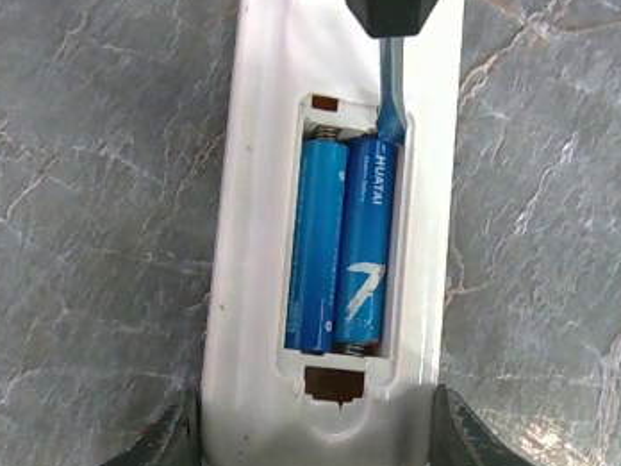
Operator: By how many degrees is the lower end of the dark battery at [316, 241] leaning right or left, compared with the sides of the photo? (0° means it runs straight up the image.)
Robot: 5 degrees left
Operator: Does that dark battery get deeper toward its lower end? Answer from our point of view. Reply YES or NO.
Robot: NO
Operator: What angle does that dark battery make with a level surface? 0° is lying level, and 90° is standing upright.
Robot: 1 degree
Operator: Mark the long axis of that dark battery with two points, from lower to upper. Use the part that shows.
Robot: [307, 352] and [327, 127]
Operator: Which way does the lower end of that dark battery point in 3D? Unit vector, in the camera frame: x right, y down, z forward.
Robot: [-0.09, 0.98, -0.17]
